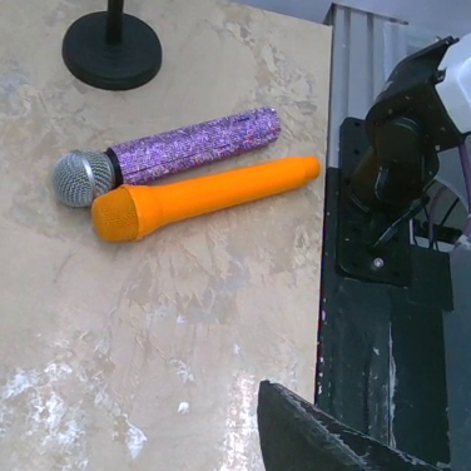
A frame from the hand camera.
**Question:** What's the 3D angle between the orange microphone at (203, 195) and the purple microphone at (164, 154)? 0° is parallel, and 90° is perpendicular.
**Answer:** 3 degrees

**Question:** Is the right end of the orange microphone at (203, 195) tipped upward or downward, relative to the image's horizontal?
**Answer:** upward

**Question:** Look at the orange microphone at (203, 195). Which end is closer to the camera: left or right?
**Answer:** the left end

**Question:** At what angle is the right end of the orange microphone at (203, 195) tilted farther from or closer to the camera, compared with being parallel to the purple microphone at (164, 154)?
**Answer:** 0 degrees

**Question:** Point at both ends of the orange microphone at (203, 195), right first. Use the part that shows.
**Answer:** (320, 165) and (93, 224)

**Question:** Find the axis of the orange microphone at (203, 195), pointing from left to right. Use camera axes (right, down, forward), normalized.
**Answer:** x=0.80, y=-0.24, z=0.55

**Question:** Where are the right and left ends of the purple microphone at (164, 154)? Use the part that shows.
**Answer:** (280, 123) and (54, 185)

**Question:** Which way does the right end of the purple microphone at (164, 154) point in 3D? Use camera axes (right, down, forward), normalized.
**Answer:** x=0.79, y=-0.28, z=0.54

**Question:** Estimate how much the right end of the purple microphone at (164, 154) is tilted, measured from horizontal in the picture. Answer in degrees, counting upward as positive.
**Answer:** 15

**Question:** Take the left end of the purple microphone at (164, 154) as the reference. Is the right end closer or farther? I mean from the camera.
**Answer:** farther

